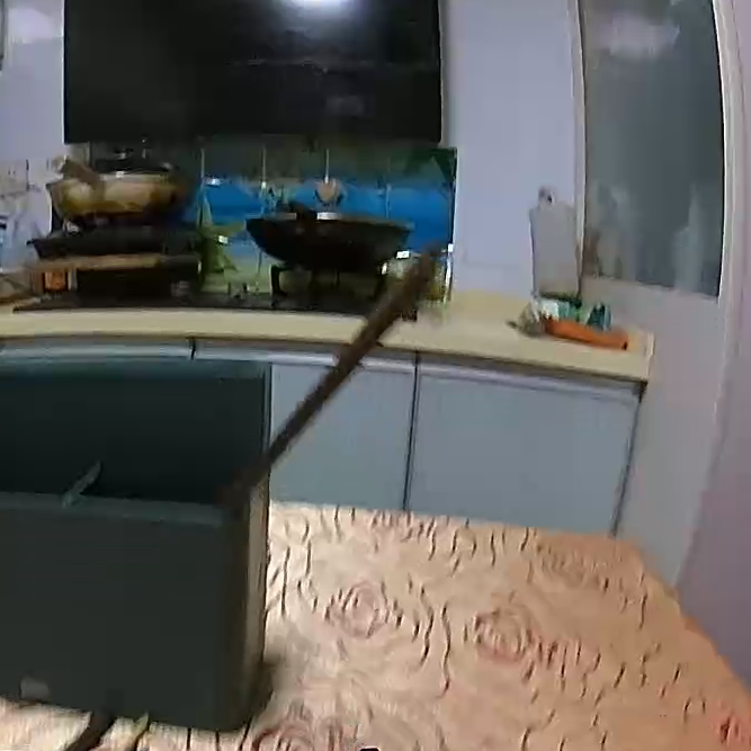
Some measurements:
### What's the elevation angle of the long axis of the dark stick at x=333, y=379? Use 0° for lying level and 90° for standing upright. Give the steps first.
Ends: upper x=436, y=254; lower x=230, y=505
Axis, lower to upper (right, down, forward): (0.60, -0.70, -0.40)
Up: (0.07, -0.98, -0.17)
Result: 53°

